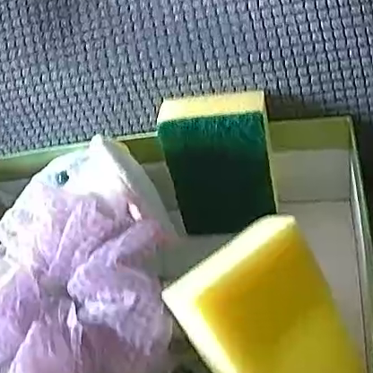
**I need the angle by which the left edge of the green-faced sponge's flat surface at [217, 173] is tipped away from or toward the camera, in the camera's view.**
Away from the camera by 8 deg.

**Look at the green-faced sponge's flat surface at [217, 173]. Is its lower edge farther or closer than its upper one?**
Farther.

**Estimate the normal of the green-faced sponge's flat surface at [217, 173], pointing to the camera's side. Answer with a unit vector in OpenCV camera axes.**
(-0.15, 0.61, -0.78)

